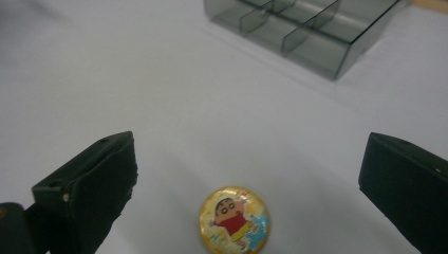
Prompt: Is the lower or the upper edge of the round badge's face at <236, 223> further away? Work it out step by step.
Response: Normal (right, down, forward): x=-0.02, y=-0.57, z=-0.82
Result: upper

